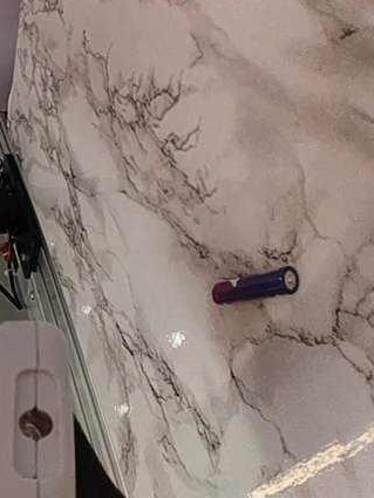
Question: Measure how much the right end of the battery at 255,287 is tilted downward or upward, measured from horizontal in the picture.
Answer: Upward by 11°

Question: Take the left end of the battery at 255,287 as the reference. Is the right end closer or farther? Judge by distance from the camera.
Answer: Closer

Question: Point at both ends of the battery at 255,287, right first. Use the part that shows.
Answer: 299,278 and 212,295

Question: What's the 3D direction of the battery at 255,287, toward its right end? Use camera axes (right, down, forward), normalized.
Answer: (0.63, -0.20, -0.75)

